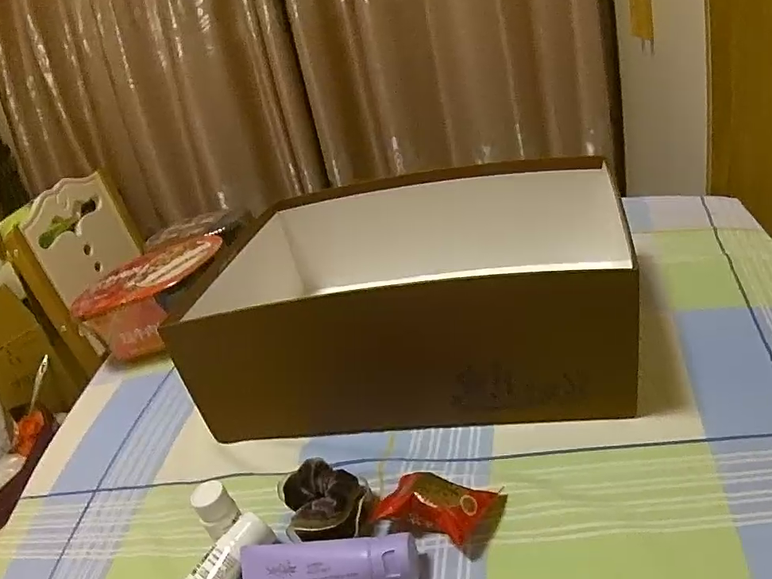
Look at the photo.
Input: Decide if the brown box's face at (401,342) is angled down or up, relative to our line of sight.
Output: Down.
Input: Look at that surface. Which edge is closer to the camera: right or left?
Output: Right.
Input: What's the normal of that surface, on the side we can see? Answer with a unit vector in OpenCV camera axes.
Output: x=-0.22, y=0.49, z=-0.84
